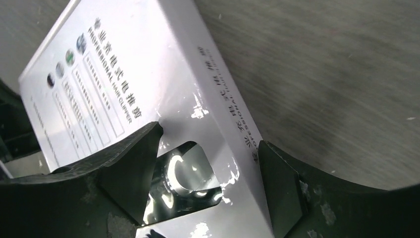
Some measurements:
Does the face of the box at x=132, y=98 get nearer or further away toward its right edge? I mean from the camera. Nearer.
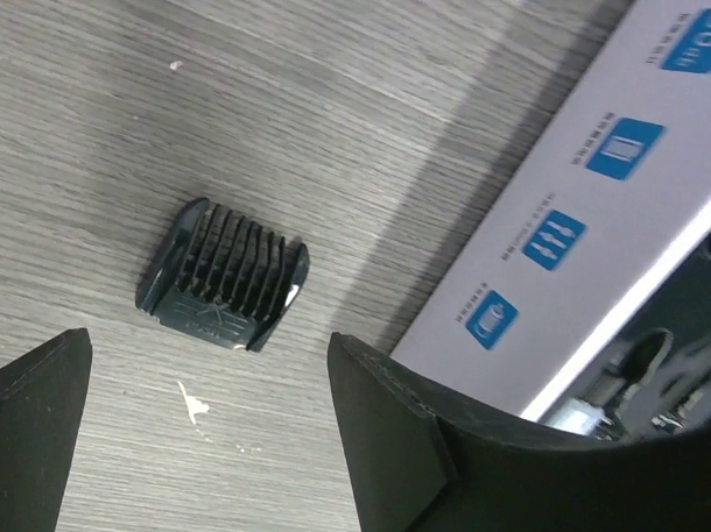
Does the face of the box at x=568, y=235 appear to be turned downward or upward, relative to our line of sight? Up.
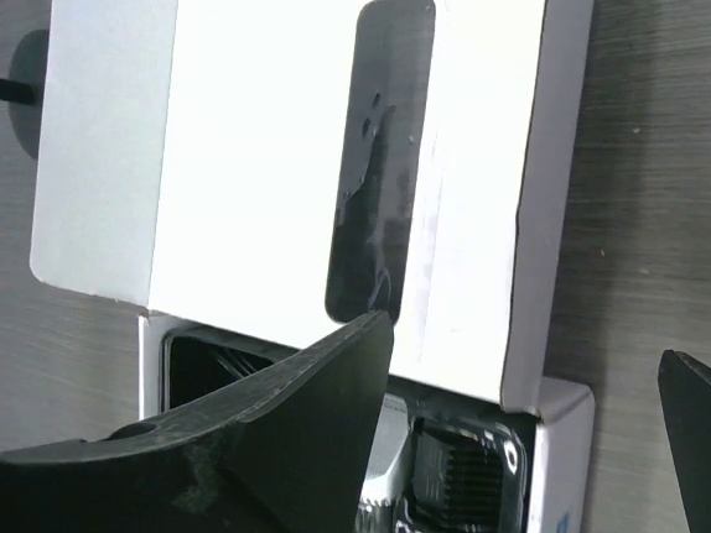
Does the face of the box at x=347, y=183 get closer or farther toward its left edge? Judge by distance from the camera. Farther.
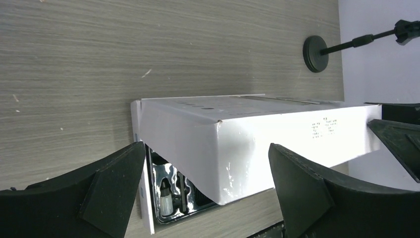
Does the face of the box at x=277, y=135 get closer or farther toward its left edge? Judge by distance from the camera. Closer.
